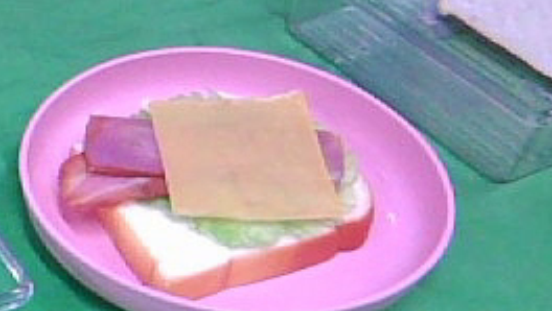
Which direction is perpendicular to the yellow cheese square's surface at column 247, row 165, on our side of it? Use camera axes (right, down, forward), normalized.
x=0.25, y=-0.70, z=-0.67

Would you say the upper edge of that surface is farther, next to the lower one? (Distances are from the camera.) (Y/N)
Y

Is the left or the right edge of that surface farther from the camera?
Right

